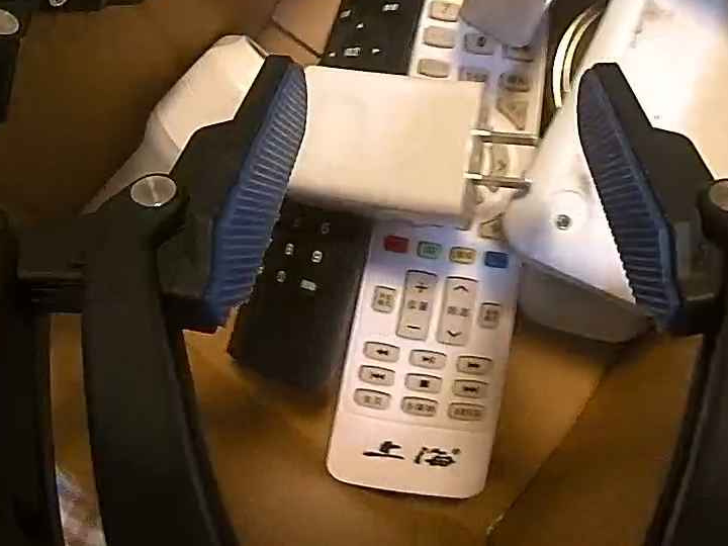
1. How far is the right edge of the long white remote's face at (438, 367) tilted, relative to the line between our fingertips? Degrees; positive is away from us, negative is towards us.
4
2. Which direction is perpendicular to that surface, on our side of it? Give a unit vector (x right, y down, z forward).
[-0.04, -0.01, -1.00]
